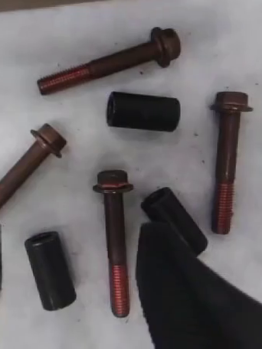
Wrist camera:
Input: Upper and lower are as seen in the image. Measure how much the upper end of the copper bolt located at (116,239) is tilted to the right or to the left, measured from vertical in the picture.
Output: 4° left
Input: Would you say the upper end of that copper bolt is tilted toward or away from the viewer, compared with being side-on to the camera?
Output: toward
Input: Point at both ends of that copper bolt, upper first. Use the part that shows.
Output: (111,170) and (120,317)
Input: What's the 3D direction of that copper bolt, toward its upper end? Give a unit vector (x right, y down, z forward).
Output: (-0.05, -0.98, -0.18)
